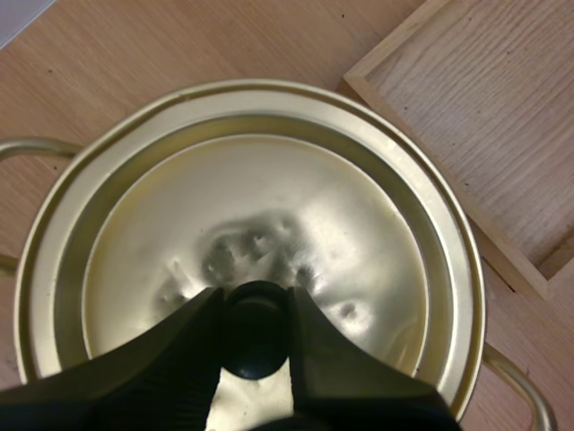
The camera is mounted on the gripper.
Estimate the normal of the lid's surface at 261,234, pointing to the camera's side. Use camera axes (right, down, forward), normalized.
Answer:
(0.02, 0.03, -1.00)
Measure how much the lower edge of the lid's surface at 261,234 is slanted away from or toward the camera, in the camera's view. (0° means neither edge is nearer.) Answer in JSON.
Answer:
{"direction": "away", "degrees": 5}
